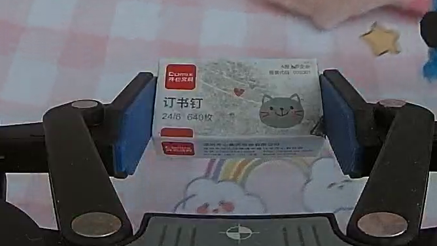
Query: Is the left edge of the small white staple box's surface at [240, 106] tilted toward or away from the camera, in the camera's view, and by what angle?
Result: Away by 2 degrees
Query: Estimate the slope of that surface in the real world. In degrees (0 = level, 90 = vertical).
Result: 10 degrees
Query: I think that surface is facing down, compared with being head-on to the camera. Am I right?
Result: No
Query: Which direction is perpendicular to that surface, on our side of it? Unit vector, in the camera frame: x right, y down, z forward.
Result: x=-0.07, y=-0.43, z=-0.90
